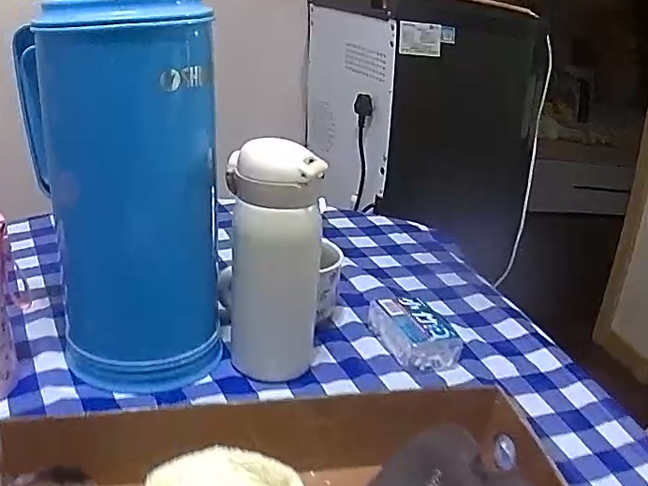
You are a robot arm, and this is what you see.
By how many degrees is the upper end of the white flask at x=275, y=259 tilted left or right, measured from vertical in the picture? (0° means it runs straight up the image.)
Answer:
2 deg right.
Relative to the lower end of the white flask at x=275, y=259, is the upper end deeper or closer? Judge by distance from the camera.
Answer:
Closer.
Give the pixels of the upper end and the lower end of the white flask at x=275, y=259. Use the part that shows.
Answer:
x=278, y=138 and x=269, y=381
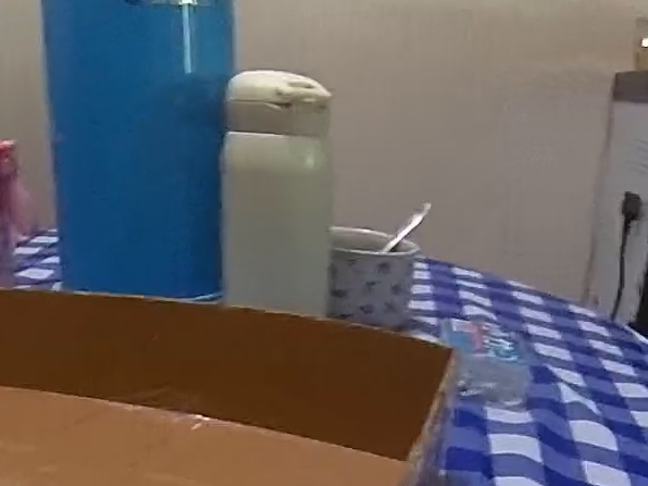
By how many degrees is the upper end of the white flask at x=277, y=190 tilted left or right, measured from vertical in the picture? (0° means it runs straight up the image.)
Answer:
1 deg right.
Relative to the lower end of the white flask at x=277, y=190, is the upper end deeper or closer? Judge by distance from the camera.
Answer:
Closer.
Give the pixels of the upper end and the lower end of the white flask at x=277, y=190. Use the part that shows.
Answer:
x=278, y=71 and x=275, y=312
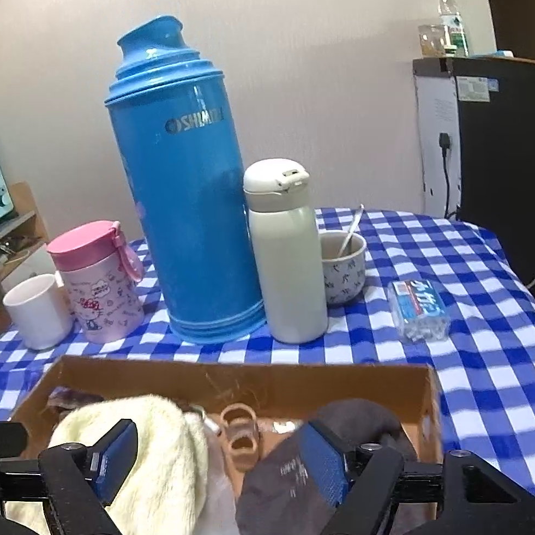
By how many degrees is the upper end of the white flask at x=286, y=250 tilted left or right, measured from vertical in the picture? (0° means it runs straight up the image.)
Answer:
10 deg left.
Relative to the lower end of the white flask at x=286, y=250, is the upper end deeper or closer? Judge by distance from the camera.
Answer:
Closer.
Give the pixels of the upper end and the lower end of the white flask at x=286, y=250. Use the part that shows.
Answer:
x=269, y=159 and x=301, y=343
